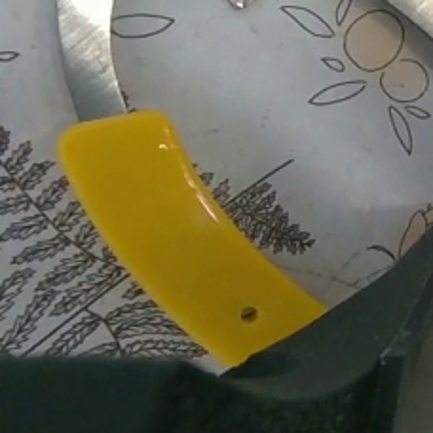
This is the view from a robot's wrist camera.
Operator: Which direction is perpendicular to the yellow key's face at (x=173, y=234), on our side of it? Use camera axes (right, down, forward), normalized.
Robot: x=0.06, y=0.07, z=-1.00
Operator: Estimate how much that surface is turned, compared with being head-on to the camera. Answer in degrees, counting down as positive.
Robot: 5
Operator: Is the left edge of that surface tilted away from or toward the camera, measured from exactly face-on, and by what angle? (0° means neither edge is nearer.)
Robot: Toward by 1 degree
